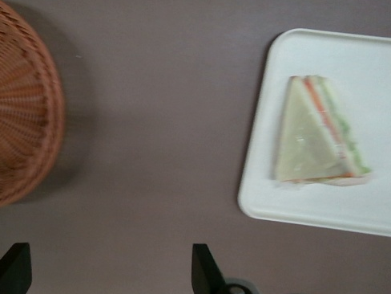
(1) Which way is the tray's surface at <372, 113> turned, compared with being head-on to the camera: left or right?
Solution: right
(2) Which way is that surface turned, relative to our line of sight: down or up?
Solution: down
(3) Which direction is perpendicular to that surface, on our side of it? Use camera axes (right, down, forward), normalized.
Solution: x=0.12, y=0.23, z=-0.97
